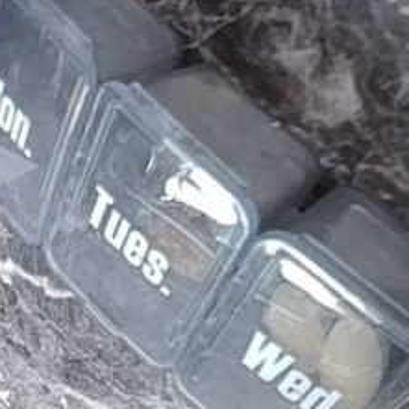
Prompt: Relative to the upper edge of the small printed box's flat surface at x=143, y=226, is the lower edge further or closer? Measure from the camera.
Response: further

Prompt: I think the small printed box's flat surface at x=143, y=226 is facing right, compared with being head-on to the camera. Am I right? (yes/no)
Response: no

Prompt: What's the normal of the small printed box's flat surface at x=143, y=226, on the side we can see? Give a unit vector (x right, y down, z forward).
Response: (-0.58, 0.36, -0.73)

